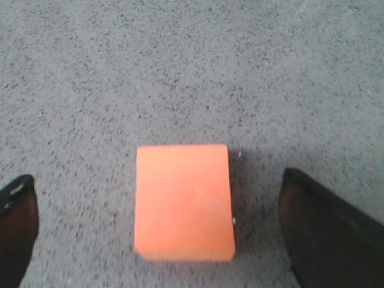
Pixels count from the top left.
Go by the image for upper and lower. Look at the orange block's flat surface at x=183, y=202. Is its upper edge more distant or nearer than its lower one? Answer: more distant
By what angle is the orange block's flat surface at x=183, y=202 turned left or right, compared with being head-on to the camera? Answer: 2° left
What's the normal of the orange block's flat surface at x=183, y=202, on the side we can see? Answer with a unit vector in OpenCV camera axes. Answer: [-0.01, -0.38, -0.93]
